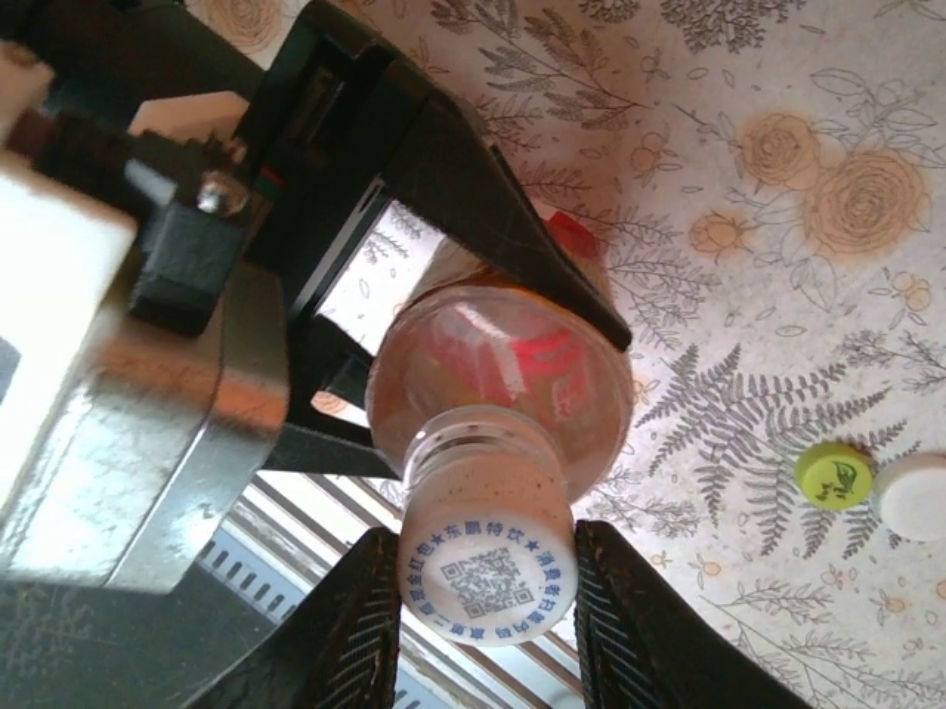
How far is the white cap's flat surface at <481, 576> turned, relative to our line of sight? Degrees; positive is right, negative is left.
-3
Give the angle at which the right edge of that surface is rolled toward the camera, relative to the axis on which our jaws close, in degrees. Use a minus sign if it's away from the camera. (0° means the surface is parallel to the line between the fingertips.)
2
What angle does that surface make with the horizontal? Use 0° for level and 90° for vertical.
9°.
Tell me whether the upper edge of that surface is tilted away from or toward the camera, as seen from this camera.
Toward.
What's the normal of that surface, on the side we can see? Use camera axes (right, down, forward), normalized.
[-0.05, 0.29, -0.96]
